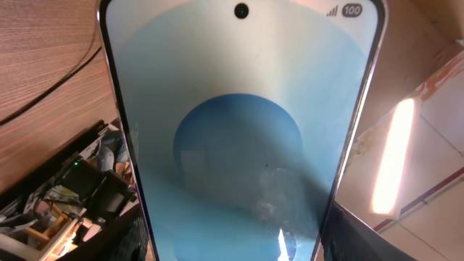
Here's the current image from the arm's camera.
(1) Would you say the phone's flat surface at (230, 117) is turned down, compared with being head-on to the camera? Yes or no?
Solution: Yes.
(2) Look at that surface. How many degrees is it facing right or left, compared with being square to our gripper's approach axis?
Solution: Left by 1 degree.
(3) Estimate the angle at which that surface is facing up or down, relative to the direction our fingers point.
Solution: Up by 2 degrees.
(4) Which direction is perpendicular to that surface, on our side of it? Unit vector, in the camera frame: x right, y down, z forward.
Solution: [-0.02, 0.40, -0.91]
